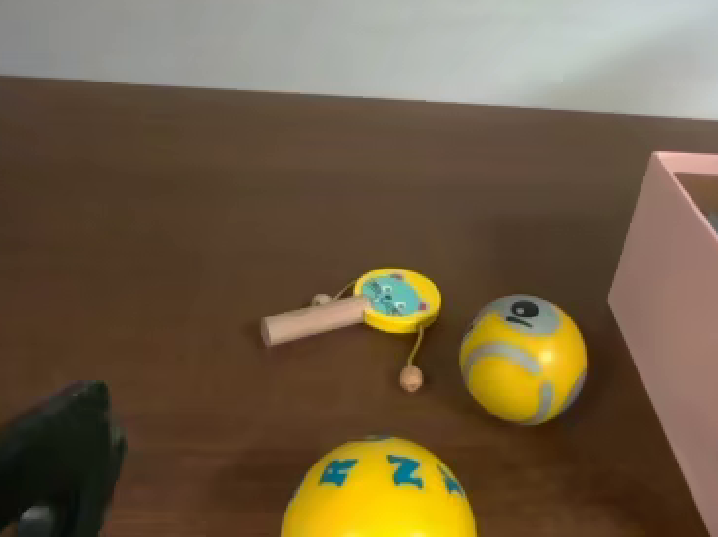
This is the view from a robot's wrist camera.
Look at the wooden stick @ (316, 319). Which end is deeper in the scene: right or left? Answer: right
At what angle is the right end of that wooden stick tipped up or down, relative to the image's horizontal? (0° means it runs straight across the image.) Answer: 13° up
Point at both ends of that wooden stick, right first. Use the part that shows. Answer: (369, 307) and (261, 332)
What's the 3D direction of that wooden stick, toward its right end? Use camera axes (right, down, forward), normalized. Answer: (0.90, -0.17, 0.41)
